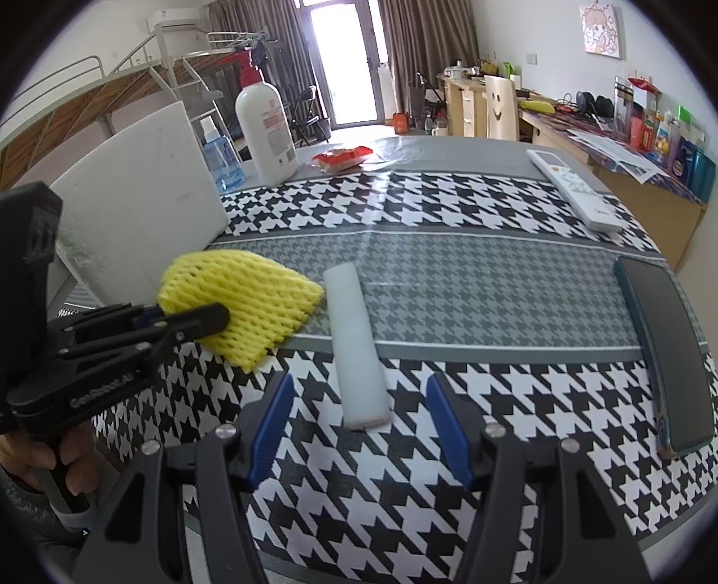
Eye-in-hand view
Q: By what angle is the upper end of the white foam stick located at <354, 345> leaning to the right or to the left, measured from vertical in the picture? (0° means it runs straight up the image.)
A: left by 10 degrees
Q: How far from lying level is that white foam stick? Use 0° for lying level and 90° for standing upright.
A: 4 degrees
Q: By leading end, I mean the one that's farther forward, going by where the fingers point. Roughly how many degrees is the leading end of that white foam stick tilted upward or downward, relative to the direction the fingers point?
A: up by 37 degrees
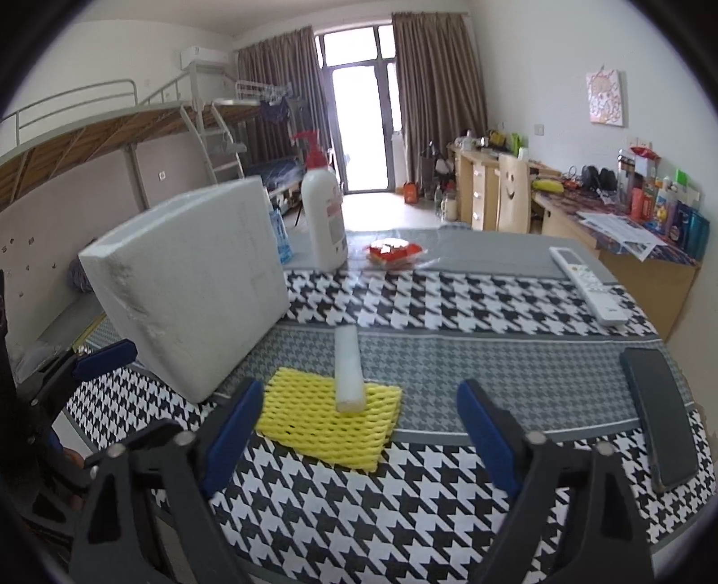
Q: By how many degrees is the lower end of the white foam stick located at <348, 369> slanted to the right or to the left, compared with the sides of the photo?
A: right by 3 degrees
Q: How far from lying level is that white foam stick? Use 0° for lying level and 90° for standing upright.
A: 10 degrees
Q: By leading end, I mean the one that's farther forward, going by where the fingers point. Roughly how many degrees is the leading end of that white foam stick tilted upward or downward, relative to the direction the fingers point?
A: up by 11 degrees
